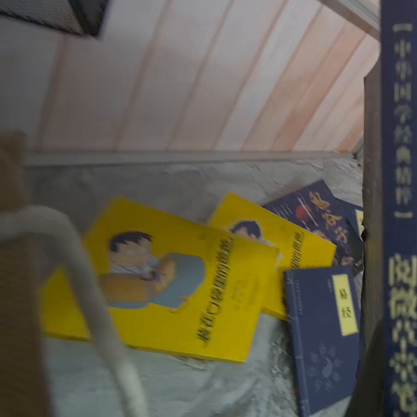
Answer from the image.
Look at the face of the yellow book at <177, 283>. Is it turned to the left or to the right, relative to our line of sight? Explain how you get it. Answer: Normal (right, down, forward): (0.22, -0.48, -0.85)
Result: Right.
